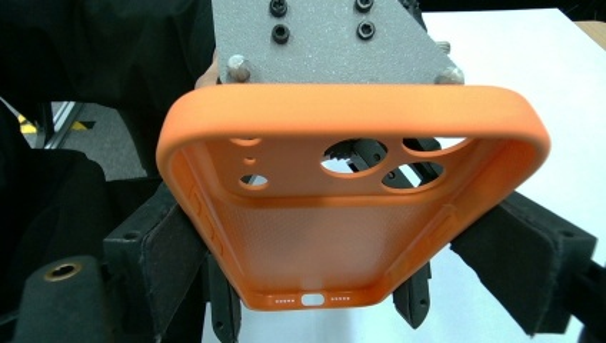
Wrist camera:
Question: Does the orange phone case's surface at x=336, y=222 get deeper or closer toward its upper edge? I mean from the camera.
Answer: closer

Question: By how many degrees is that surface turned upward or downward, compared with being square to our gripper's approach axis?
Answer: down by 35 deg

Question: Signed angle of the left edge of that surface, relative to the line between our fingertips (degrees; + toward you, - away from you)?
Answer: 2

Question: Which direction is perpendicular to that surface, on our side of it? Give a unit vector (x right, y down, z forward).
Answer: (0.04, 0.80, -0.60)

